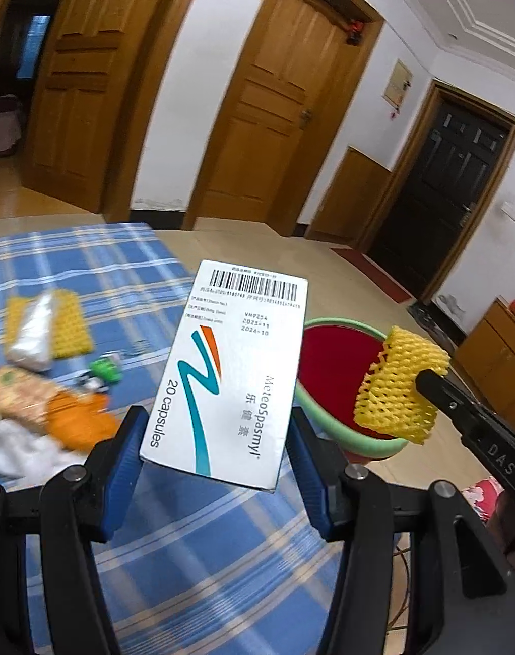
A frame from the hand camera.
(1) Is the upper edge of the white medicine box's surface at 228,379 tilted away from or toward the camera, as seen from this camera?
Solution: Away.
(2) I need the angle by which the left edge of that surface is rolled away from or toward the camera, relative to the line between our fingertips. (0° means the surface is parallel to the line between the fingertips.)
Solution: 1 degree away.
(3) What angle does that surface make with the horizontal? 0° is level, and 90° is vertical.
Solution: 27 degrees.
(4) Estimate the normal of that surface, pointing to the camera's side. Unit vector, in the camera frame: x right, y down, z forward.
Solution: x=0.10, y=-0.46, z=-0.88
